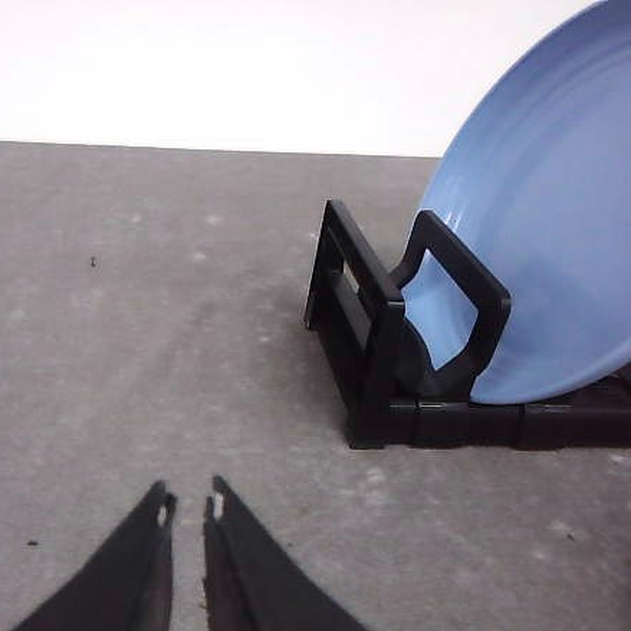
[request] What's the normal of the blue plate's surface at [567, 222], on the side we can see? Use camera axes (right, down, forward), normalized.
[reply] x=-0.85, y=-0.32, z=-0.42
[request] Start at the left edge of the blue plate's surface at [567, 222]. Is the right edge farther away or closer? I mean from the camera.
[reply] closer
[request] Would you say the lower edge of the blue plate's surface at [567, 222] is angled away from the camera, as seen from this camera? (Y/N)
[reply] N
